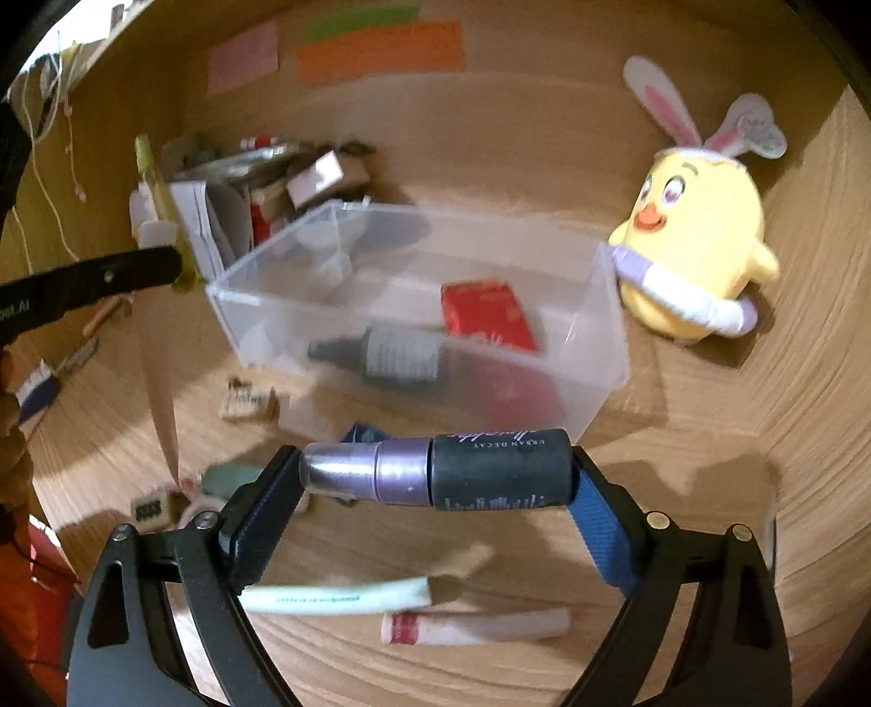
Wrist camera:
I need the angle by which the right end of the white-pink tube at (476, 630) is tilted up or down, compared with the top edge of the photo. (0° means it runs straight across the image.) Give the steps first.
Ends: right (571, 621); left (382, 625)
Result: 1° up

